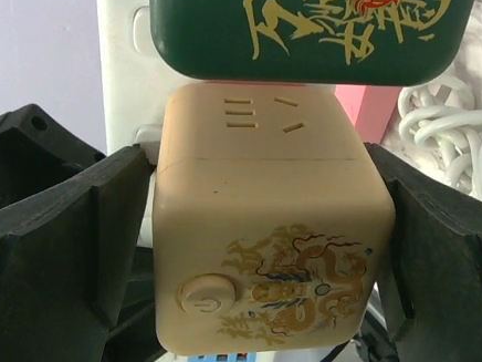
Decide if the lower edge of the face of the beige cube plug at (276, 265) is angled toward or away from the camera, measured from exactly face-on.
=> Away
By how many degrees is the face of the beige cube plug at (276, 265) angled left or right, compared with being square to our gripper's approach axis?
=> Right by 6°
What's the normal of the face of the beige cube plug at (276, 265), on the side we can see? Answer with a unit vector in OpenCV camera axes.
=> (0.05, 0.57, -0.82)
